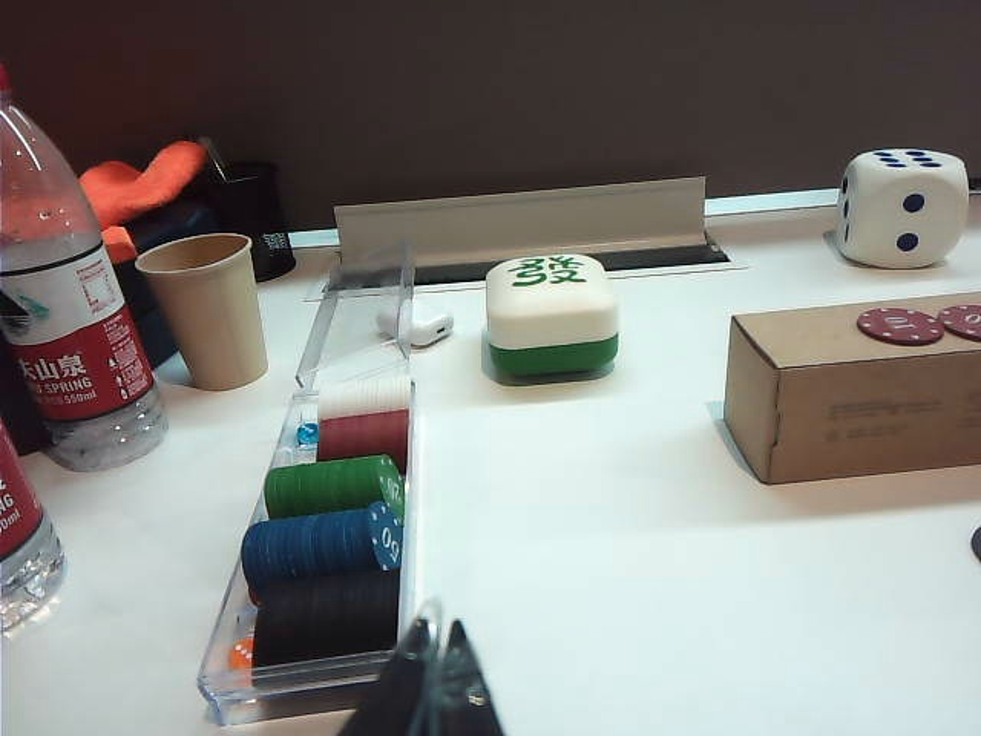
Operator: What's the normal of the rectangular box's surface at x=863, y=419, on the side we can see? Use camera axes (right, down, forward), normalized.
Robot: [0.03, 0.44, -0.90]
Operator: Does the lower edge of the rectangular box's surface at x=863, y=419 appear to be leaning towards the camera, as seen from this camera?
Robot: No.
